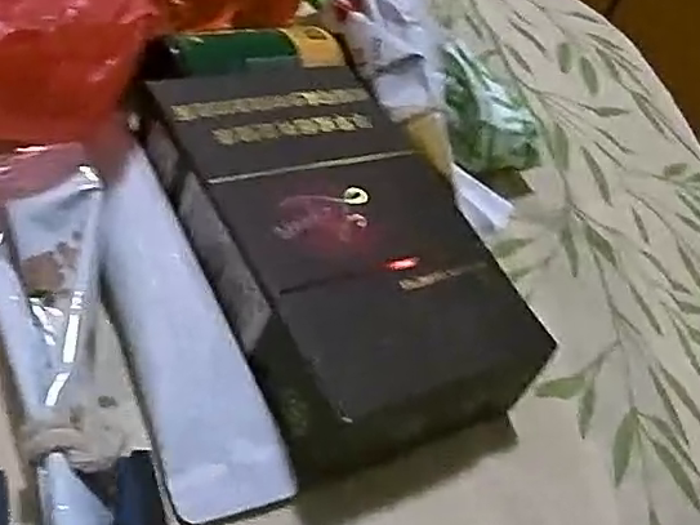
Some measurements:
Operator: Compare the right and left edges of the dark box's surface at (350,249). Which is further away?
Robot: the right edge
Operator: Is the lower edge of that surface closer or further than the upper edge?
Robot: closer
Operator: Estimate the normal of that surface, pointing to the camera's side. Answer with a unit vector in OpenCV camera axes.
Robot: [0.36, -0.63, -0.69]
